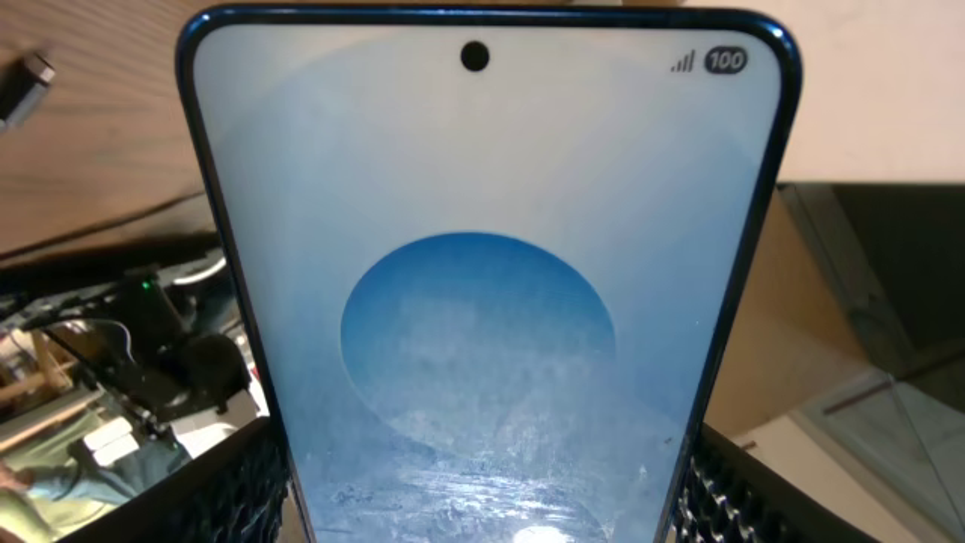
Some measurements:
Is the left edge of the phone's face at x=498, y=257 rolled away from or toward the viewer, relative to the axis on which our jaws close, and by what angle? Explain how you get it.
Normal (right, down, forward): [-0.06, 0.43, -0.90]
Line between the fingertips: [1.00, 0.01, -0.01]
Result: 3 degrees away from the viewer.
